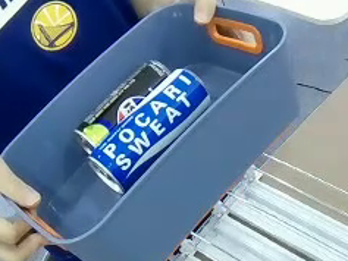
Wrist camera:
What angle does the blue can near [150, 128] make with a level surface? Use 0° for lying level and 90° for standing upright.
3°
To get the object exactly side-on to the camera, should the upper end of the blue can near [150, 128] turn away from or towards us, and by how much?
turn it towards us by 16°
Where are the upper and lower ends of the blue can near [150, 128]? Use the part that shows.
[199, 79] and [102, 180]
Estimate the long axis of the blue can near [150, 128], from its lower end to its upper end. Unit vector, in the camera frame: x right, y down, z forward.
[0.66, -0.69, 0.30]
